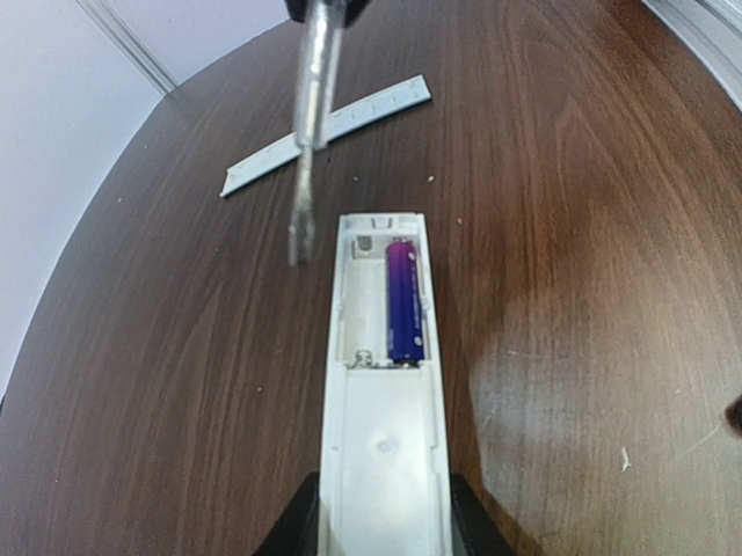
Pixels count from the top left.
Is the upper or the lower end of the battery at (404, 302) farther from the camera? the upper end
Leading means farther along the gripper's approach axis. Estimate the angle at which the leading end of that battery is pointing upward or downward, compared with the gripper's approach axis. upward by 27°
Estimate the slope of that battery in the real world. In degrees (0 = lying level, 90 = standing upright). 5°
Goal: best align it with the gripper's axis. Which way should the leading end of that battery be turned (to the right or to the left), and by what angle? turn it to the right by 2°
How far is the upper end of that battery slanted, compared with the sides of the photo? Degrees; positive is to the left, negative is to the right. 4
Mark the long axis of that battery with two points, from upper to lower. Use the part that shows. (399, 240) and (408, 365)
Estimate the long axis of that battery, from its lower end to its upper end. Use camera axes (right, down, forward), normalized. [0.00, -0.77, 0.64]
